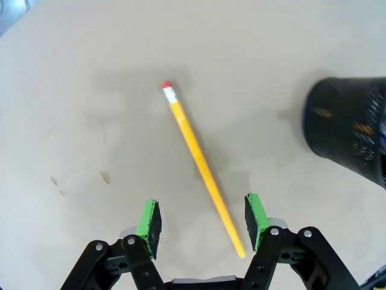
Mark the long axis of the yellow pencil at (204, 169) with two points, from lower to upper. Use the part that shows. (243, 257) and (164, 81)
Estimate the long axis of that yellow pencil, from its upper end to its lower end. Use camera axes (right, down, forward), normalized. (0.40, 0.89, 0.21)
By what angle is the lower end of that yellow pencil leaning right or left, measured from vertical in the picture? 24 degrees right
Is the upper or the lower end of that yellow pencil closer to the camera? Upper
